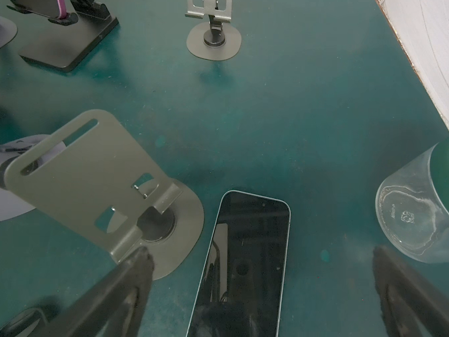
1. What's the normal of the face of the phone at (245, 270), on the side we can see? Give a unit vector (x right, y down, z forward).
[-0.04, -0.40, -0.92]
